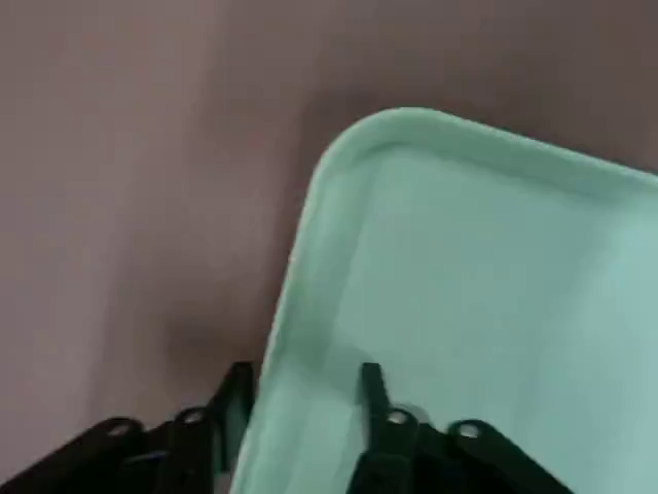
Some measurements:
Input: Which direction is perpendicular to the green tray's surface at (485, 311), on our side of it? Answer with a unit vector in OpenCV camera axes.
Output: x=0.01, y=0.12, z=-0.99
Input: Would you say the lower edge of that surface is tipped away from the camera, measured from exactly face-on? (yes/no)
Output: yes
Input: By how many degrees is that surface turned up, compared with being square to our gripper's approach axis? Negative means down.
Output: 0
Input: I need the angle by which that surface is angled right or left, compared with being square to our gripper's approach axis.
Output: 2° right
